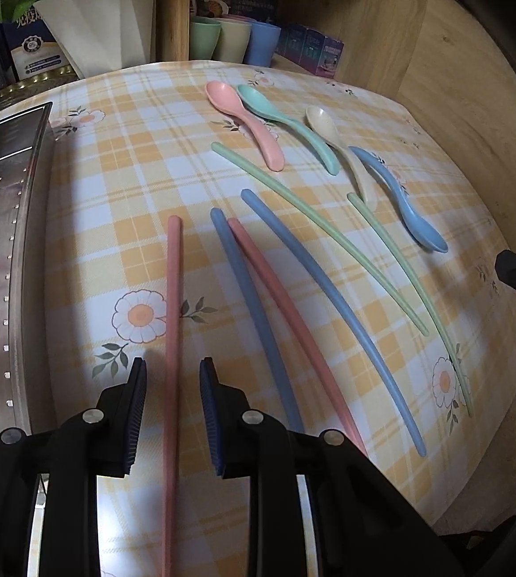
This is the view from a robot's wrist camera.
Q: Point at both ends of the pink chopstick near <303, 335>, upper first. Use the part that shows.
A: <229, 218> and <362, 458>
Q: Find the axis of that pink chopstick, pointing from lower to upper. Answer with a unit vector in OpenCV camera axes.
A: (-0.51, -0.82, 0.24)
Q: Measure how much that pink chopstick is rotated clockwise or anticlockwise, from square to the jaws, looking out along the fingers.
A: Anticlockwise by 31°.
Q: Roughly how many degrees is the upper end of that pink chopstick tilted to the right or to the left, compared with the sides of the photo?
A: To the left by 29°.
